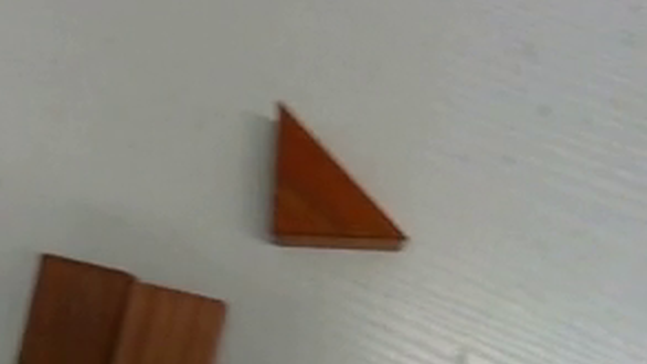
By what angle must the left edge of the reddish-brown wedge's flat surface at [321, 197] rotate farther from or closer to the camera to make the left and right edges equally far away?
turn it closer to the camera by 1 degree
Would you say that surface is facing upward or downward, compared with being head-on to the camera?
up
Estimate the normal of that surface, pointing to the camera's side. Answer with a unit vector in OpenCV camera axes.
[-0.02, -0.16, -0.99]
